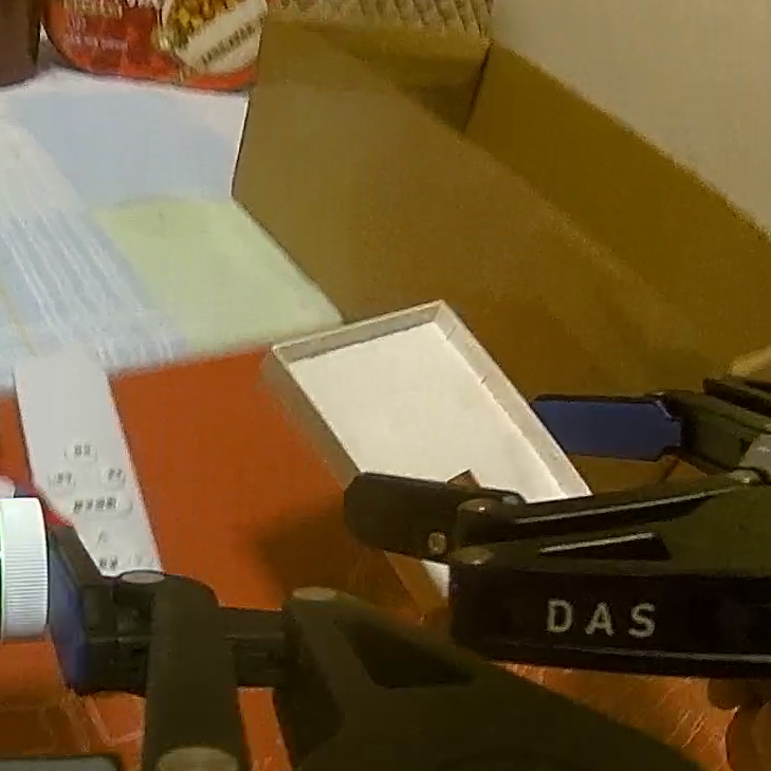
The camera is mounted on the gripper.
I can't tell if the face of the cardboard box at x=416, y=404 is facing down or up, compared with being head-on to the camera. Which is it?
up
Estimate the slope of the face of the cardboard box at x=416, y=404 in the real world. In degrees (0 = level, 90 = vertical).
8°
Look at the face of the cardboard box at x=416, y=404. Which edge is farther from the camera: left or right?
right
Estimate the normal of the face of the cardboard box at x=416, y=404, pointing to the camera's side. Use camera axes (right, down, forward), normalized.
(0.43, -0.62, -0.65)
